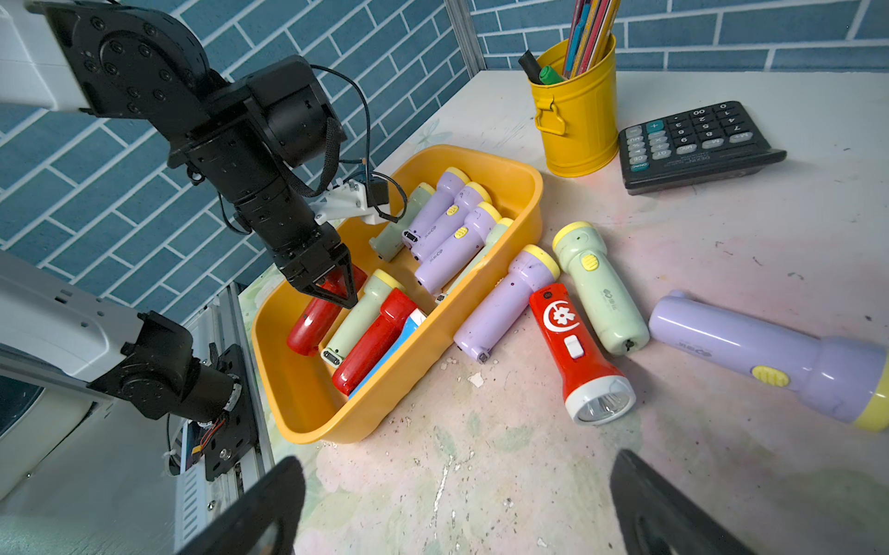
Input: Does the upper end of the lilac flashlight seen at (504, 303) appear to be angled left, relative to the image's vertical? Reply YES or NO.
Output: NO
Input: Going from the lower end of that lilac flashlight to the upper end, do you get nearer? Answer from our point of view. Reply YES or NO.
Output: NO
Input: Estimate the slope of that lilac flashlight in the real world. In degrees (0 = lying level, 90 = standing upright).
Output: 7 deg.
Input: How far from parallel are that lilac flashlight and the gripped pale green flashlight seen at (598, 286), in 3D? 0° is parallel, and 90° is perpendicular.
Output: 58 deg.
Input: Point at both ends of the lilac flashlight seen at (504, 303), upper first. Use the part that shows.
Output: (545, 252) and (465, 353)
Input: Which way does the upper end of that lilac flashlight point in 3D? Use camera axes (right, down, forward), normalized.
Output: x=0.65, y=-0.75, z=0.08
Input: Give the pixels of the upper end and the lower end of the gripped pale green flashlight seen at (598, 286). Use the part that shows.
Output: (566, 225) and (633, 351)
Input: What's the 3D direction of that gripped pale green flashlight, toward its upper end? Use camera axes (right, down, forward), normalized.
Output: x=-0.15, y=-0.76, z=0.63
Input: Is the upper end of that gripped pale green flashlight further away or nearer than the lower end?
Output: Further away.
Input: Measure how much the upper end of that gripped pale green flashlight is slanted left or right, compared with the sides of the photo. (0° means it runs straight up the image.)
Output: Left by 28 deg.
